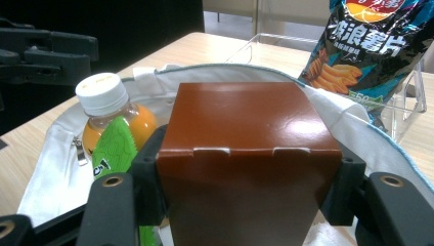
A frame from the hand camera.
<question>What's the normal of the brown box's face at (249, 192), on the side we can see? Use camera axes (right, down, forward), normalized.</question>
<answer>[0.02, 0.54, -0.84]</answer>
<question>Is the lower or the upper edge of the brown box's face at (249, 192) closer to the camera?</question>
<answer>Upper.</answer>
